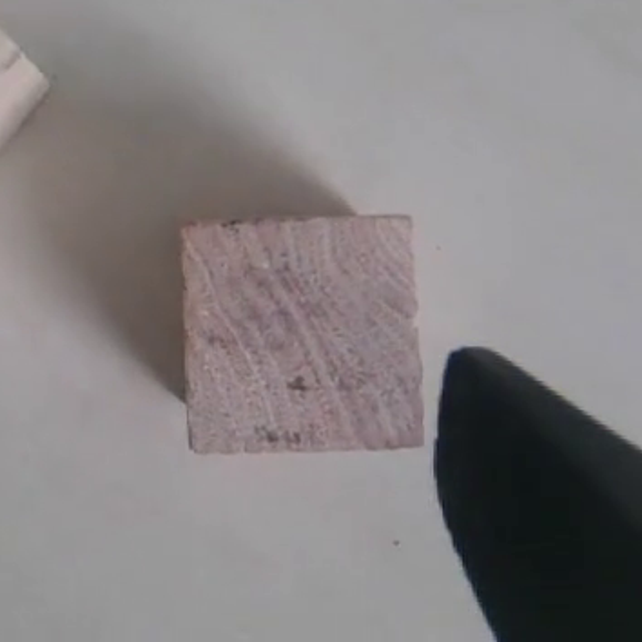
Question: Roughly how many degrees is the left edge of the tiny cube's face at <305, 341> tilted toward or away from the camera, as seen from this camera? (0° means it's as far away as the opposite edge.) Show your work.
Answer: Normal (right, down, forward): [0.09, 0.08, -0.99]
Result: 4 deg toward the camera

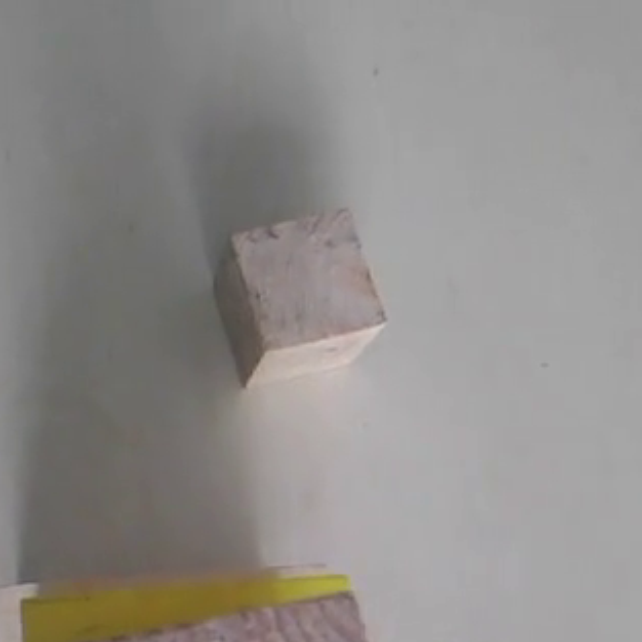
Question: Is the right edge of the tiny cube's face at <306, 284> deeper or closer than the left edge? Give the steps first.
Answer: Normal (right, down, forward): [0.22, -0.35, -0.91]
Result: Deeper

